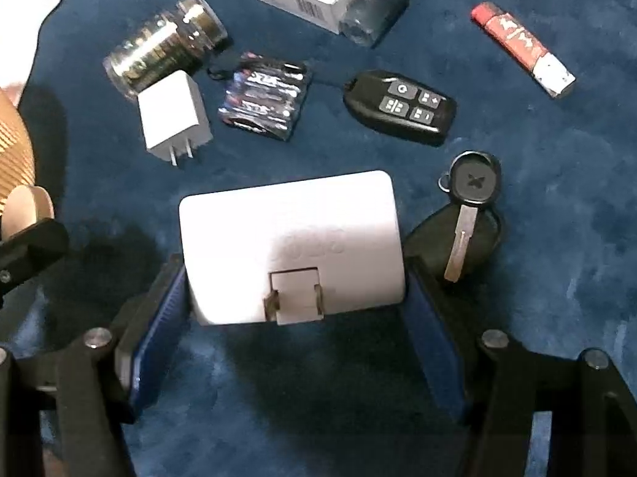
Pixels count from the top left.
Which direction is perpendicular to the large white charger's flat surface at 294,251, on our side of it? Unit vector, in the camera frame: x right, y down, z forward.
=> [0.00, -0.02, -1.00]
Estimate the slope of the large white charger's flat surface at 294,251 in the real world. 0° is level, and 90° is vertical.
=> 14 deg
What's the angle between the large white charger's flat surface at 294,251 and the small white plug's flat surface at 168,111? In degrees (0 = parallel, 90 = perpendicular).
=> 11 deg
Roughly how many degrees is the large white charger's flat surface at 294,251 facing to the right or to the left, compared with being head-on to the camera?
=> Left by 4 deg
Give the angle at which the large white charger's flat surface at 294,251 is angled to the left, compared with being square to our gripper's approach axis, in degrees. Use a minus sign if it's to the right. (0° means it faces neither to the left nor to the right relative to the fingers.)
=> 5
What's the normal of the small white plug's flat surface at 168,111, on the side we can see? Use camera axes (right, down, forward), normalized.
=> [-0.17, -0.11, -0.98]
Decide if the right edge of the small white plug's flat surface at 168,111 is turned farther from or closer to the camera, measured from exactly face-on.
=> Closer
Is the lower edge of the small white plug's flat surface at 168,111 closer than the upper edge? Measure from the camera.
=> Yes
